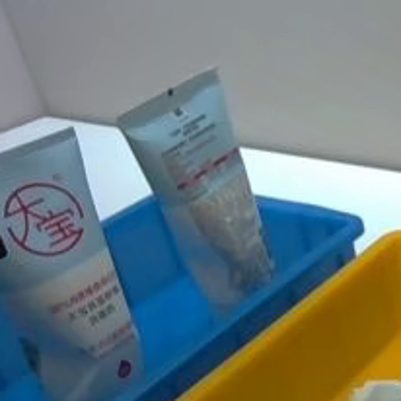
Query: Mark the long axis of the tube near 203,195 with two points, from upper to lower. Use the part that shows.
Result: 160,77 and 244,307
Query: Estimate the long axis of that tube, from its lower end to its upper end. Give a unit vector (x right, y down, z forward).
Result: [-0.24, -0.76, -0.61]
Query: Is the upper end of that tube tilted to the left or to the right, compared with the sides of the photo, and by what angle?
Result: To the left by 20 deg
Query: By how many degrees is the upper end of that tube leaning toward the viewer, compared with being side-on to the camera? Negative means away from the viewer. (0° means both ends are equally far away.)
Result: 38
